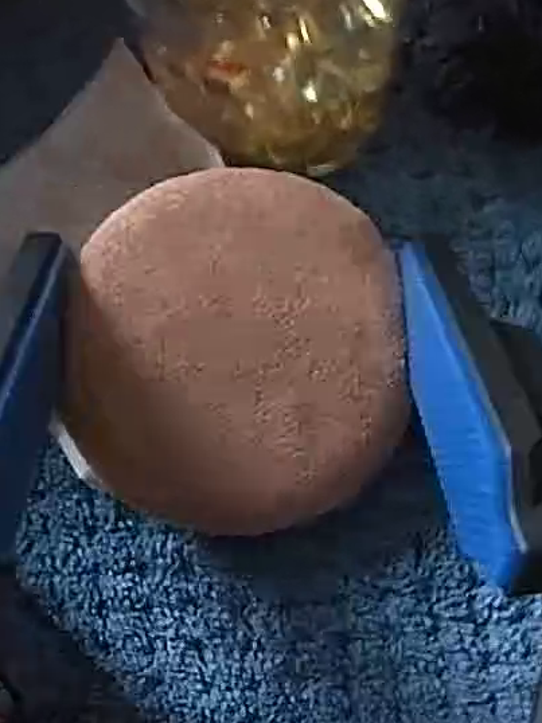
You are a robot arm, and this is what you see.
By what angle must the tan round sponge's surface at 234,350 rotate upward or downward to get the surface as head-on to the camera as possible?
Turn it down by 5°.

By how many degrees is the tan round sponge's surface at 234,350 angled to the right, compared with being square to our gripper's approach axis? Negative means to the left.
-2

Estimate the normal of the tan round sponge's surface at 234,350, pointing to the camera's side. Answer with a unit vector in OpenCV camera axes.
[0.03, -0.08, -1.00]

